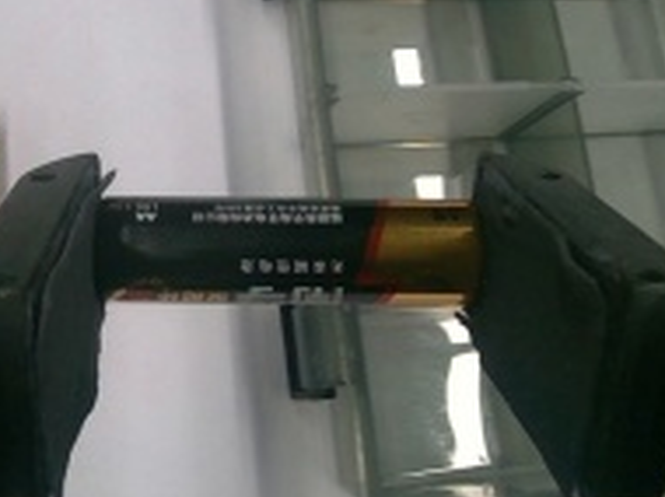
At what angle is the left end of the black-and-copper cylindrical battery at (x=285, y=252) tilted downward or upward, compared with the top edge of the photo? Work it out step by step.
Ends: left (x=98, y=250); right (x=481, y=255)
Result: up by 1°
